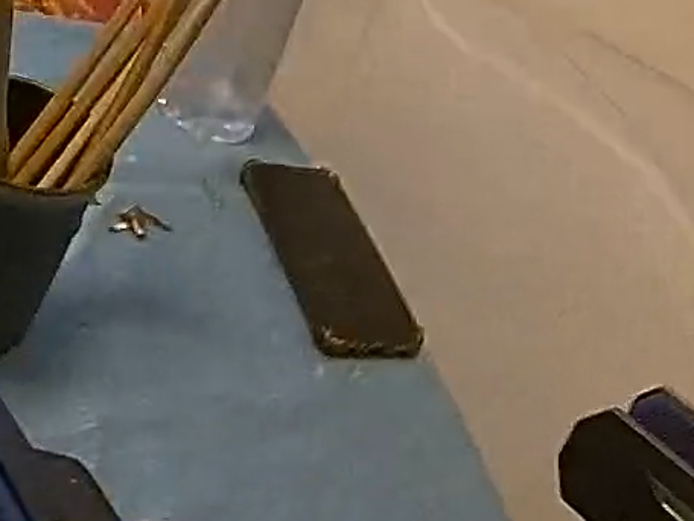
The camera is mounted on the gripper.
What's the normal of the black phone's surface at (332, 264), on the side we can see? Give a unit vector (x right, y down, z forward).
(0.45, -0.73, -0.51)
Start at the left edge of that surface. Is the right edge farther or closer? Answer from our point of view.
Farther
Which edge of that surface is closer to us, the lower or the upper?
Lower
